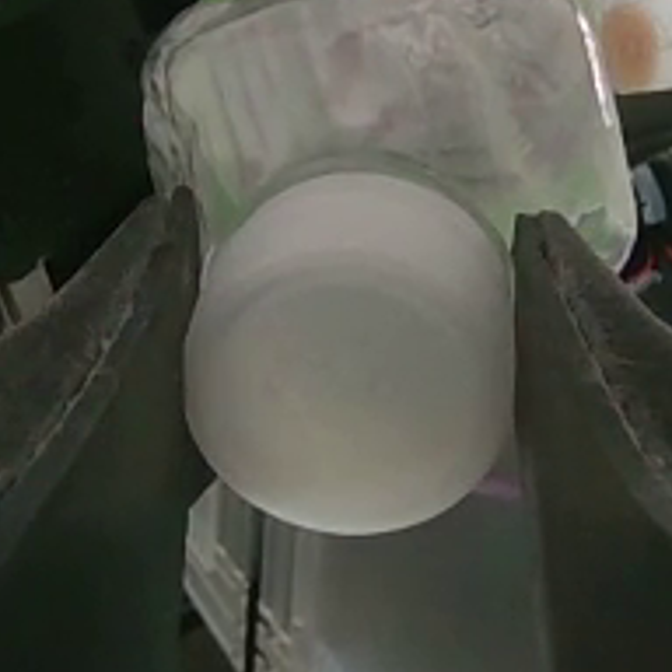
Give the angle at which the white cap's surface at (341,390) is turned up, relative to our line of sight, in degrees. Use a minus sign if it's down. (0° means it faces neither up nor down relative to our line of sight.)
-16
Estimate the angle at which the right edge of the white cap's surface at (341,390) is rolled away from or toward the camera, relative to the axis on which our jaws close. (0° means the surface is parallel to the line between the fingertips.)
1° toward the camera.
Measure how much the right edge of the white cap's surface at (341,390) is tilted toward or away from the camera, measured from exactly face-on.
3° toward the camera.
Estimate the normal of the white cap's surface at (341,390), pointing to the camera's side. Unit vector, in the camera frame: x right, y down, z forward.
x=-0.05, y=0.24, z=-0.97
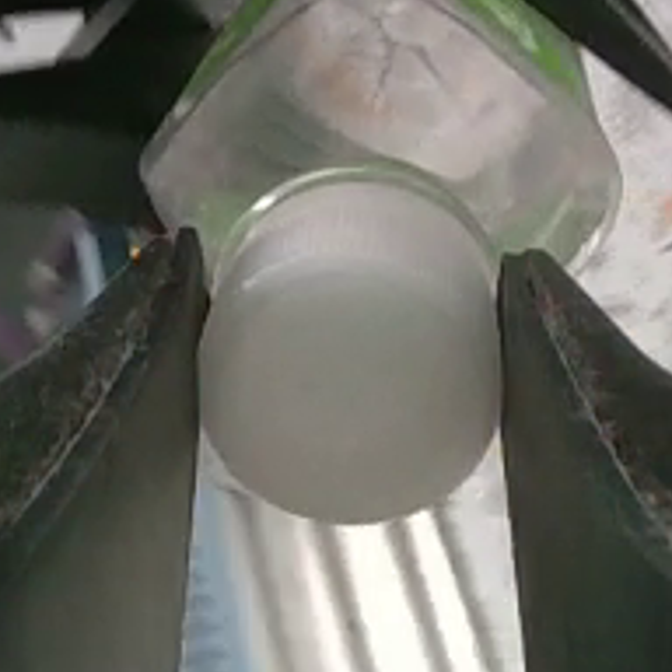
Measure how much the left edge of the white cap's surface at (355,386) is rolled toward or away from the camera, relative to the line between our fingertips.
2° toward the camera.
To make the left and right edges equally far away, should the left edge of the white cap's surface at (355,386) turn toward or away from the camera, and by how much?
Turn it 1° away from the camera.
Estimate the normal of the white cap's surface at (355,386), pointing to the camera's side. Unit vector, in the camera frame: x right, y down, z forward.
x=0.00, y=0.41, z=-0.91
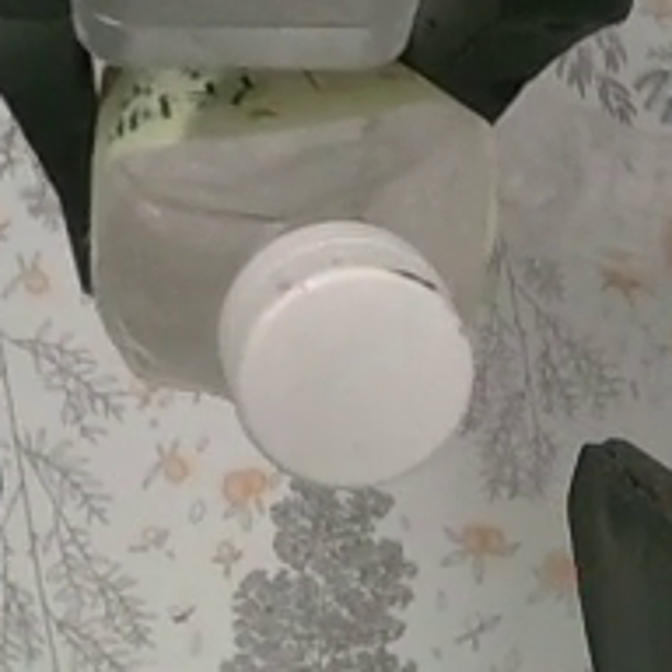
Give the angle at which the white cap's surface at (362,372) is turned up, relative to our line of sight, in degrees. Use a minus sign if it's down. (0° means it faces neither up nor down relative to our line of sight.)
-23
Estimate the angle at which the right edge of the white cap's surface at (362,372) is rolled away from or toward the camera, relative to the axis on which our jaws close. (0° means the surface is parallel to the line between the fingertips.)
9° away from the camera.
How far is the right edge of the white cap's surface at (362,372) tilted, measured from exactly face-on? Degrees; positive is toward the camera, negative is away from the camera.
-13
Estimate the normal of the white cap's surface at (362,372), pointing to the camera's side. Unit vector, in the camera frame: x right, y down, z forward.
x=0.18, y=0.36, z=-0.91
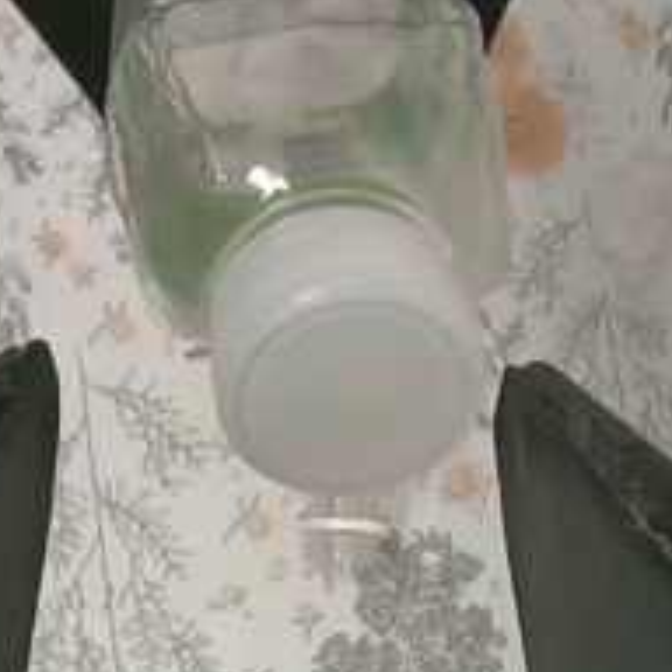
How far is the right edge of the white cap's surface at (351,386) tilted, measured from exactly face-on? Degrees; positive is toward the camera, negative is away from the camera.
-9
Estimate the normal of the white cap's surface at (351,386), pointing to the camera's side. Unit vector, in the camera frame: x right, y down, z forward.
x=0.12, y=0.56, z=-0.82
